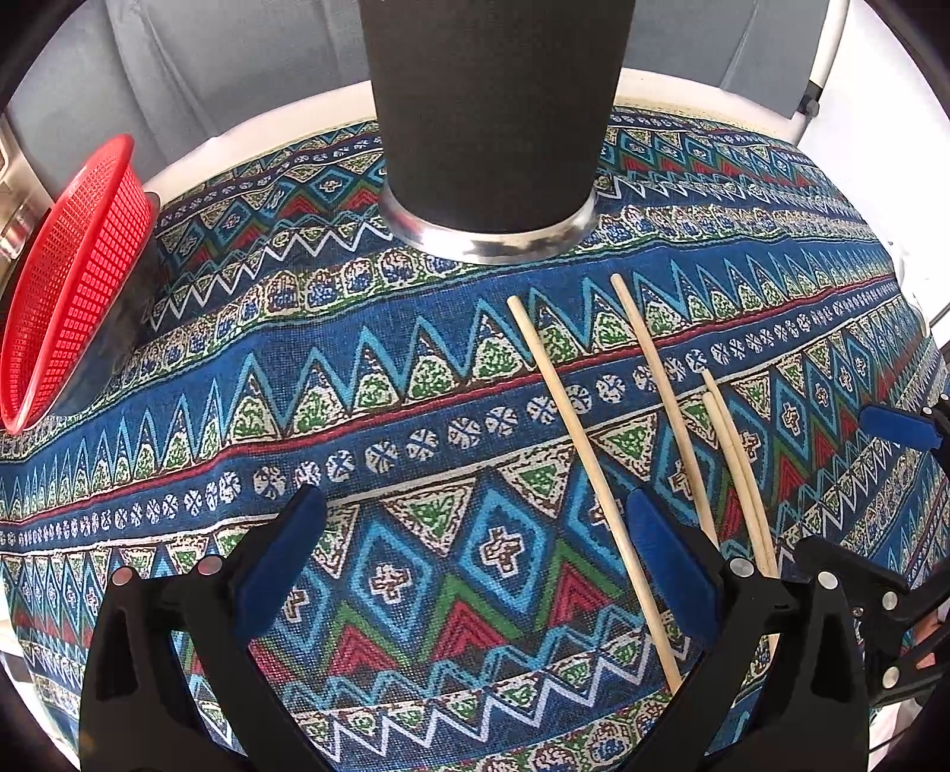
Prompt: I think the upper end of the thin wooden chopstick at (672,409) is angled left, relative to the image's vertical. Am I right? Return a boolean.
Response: true

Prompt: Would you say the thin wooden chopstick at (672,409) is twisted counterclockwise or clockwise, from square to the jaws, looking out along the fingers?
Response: counterclockwise

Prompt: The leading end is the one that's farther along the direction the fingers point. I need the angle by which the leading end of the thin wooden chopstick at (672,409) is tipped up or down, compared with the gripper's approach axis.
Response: 51 degrees up

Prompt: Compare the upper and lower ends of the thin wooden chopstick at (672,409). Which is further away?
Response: the upper end

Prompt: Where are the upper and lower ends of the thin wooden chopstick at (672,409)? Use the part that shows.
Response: (613,274) and (712,549)

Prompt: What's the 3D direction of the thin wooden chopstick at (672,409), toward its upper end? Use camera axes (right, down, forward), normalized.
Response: (-0.20, -0.90, 0.39)

